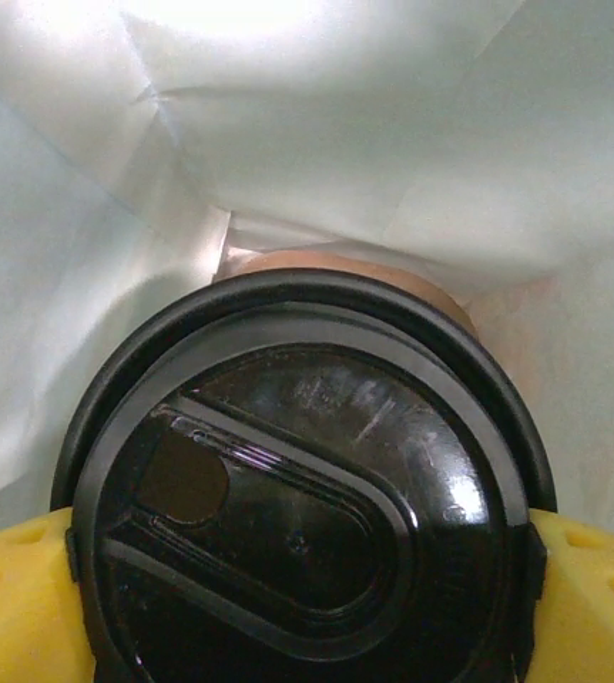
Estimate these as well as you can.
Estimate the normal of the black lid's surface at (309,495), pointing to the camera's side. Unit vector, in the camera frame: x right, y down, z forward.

(0.04, -0.02, -1.00)

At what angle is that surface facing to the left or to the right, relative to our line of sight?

2° to the right

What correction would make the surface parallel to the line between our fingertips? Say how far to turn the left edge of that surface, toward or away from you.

turn it 2° away from me

